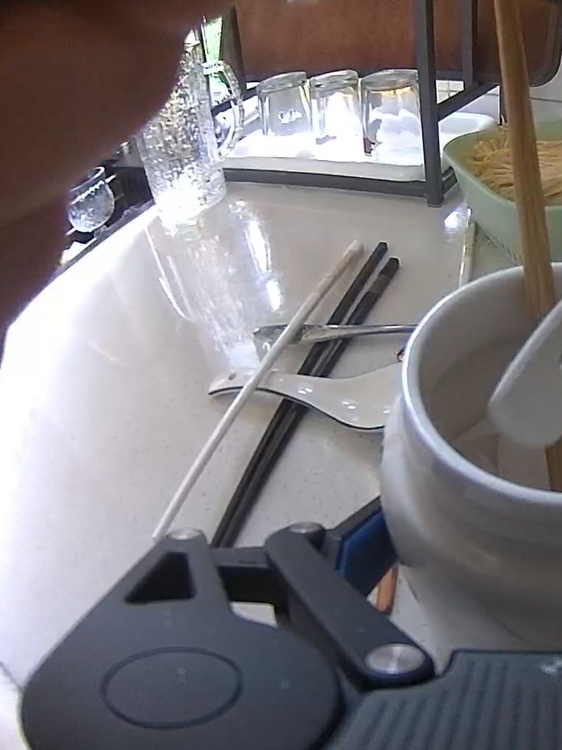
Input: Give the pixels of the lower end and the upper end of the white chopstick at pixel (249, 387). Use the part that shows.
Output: (155, 540) and (359, 243)
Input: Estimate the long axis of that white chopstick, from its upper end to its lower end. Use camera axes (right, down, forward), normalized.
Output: x=-0.51, y=0.71, z=-0.49
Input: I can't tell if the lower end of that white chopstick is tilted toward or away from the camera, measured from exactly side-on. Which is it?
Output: toward the camera
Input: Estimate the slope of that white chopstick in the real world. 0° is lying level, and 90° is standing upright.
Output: 2°
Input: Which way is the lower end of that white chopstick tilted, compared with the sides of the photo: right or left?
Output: left
